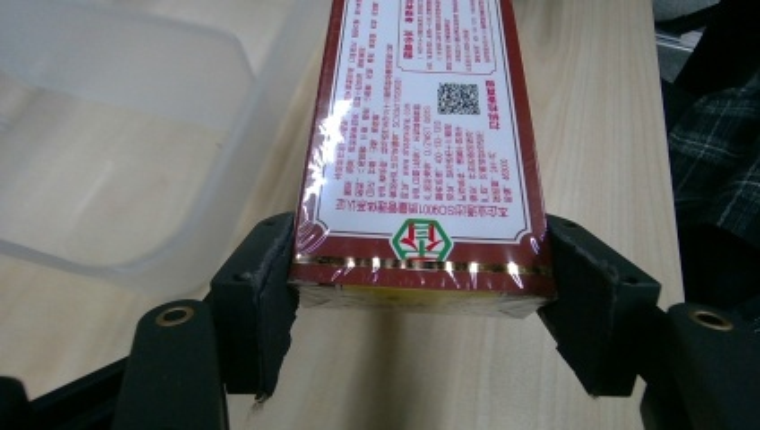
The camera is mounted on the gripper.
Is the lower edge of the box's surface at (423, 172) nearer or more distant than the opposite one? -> nearer
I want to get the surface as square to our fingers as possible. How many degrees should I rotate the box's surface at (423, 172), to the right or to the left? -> turn it left by 1°
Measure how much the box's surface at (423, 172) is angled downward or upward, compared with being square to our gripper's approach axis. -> up by 41°
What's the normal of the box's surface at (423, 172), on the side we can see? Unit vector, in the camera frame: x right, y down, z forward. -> [0.01, -0.40, -0.92]
